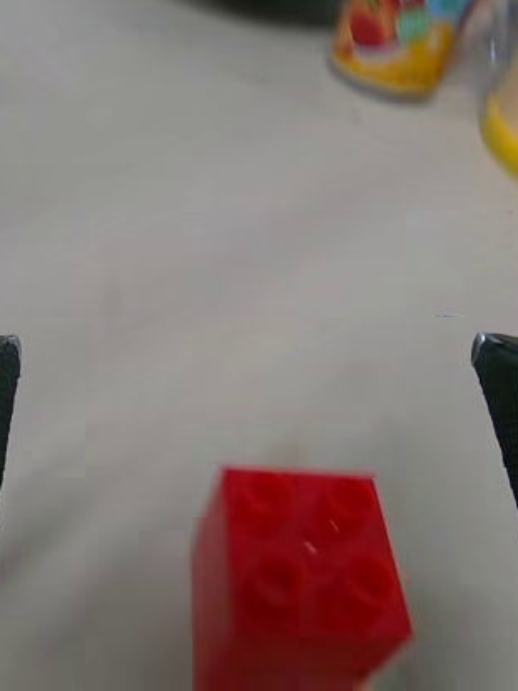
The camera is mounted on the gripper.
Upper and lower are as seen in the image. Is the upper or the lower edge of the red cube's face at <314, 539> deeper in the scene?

upper

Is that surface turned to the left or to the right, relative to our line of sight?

right

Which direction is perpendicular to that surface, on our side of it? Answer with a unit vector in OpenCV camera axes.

(0.15, -0.68, -0.72)

